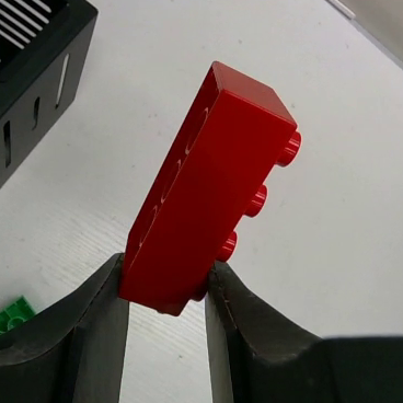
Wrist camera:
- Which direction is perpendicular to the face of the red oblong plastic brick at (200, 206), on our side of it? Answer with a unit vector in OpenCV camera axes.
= x=0.03, y=0.46, z=-0.89
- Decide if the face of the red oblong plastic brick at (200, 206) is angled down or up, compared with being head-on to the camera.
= Down.
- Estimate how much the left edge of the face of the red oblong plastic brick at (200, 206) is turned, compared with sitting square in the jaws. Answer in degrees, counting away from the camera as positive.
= 0
